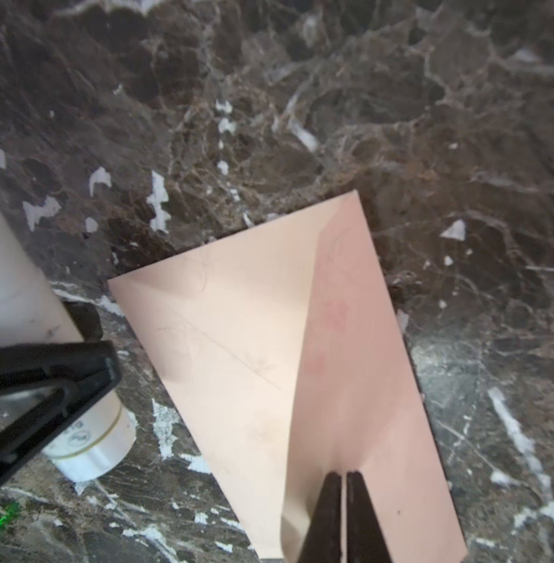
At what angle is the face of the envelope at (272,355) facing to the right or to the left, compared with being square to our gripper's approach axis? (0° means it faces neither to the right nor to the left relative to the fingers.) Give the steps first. Normal (right, down, forward): (-0.39, 0.36, -0.85)
Fingers: (0.17, -0.45, 0.88)
Result: 13° to the left
